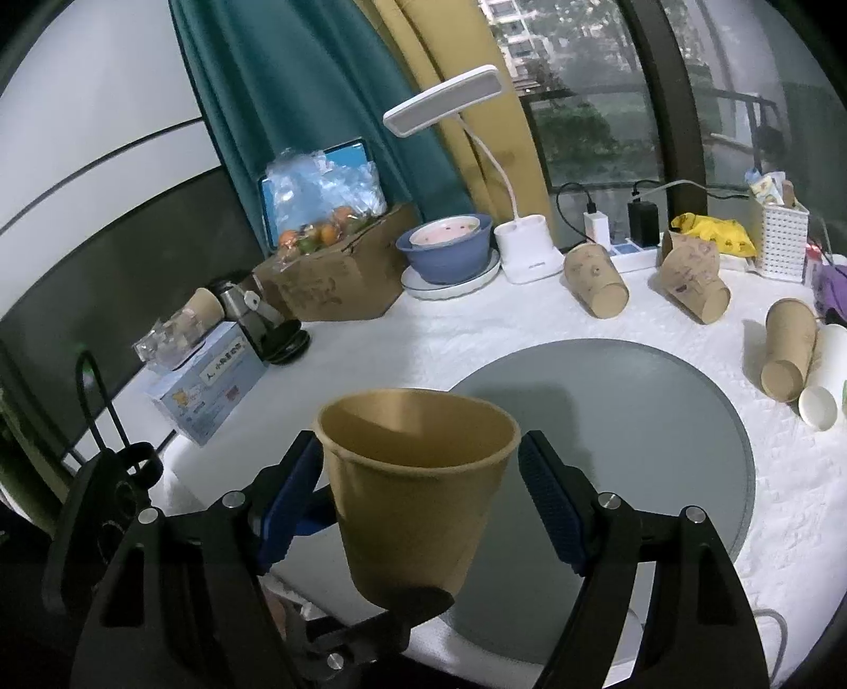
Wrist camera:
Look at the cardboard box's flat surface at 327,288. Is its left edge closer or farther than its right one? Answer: farther
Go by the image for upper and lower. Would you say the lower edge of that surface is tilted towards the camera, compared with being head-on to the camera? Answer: no
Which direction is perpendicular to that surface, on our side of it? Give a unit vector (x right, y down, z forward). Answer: (-0.37, 0.66, -0.65)
